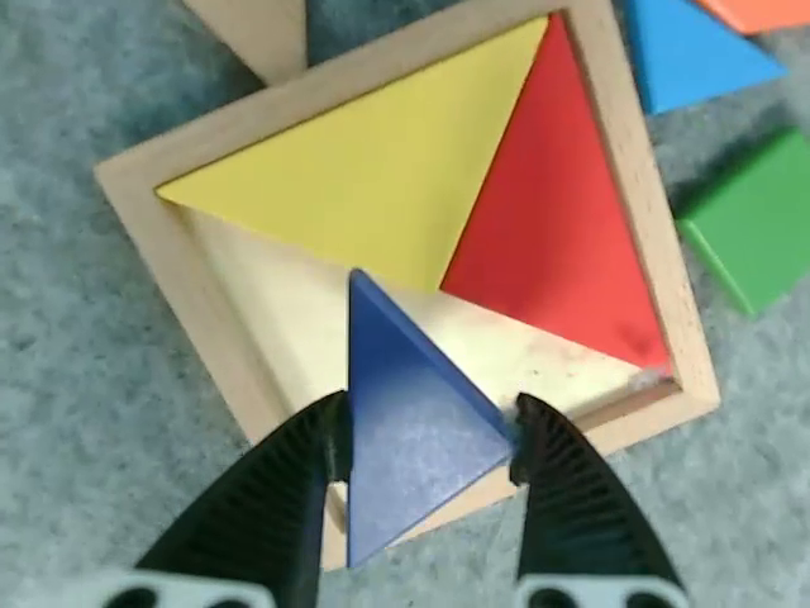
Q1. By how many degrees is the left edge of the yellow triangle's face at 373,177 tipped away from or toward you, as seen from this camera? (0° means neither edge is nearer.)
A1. 1 deg toward me

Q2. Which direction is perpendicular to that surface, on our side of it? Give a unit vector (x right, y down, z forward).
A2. (0.08, 0.27, -0.96)

